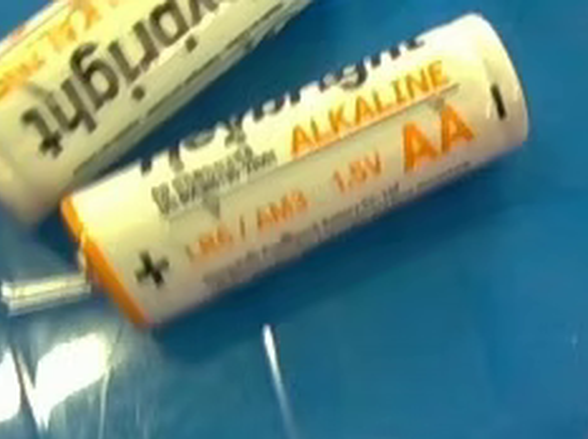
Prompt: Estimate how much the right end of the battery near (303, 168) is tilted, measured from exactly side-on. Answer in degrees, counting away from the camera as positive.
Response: 5

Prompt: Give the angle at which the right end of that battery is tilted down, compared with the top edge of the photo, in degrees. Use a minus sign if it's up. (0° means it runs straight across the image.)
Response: -27

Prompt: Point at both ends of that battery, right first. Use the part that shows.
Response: (512, 64) and (90, 275)

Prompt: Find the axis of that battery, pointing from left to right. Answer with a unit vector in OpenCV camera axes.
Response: (0.88, -0.47, 0.06)

